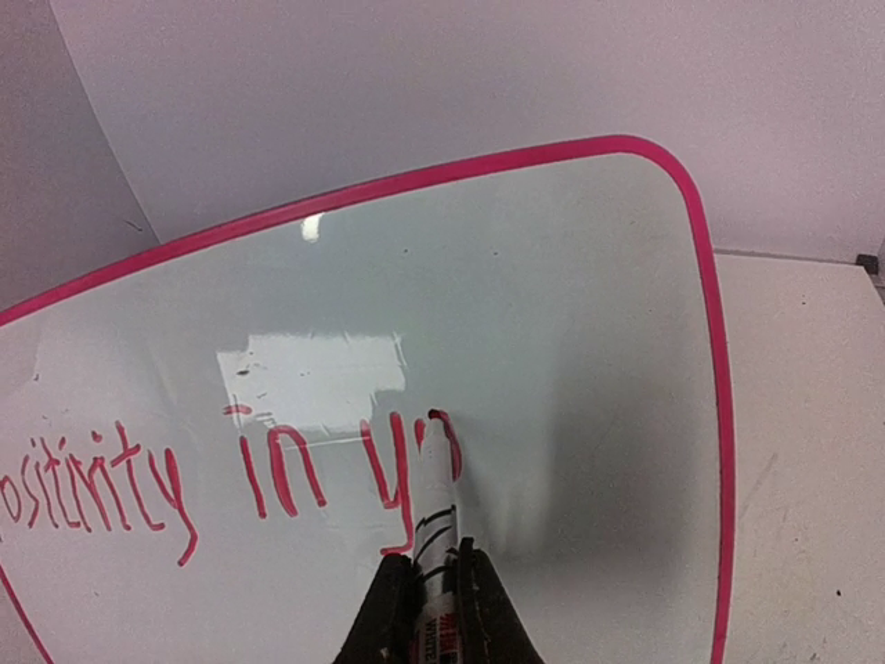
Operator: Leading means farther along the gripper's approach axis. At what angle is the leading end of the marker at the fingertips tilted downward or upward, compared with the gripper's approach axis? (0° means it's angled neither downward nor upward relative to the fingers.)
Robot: 12° down
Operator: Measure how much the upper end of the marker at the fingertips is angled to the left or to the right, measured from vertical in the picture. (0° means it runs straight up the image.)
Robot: 0°
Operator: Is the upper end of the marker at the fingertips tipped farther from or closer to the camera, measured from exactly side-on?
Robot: Farther
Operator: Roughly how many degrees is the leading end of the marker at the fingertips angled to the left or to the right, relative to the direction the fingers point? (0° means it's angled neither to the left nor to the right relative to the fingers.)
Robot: 0°
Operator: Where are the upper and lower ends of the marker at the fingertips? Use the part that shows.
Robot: [436, 410] and [436, 663]
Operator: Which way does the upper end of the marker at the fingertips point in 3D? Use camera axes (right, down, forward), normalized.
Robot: (-0.01, -0.25, 0.97)
